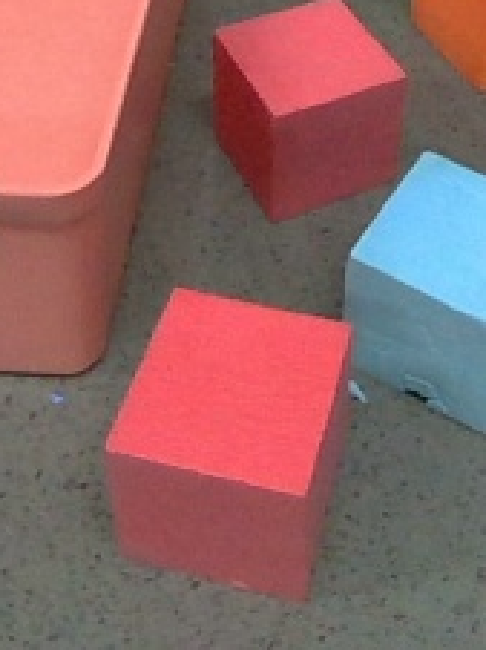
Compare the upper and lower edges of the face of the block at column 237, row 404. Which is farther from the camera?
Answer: upper
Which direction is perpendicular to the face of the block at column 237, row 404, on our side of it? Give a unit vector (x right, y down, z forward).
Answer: (-0.02, -0.62, -0.78)
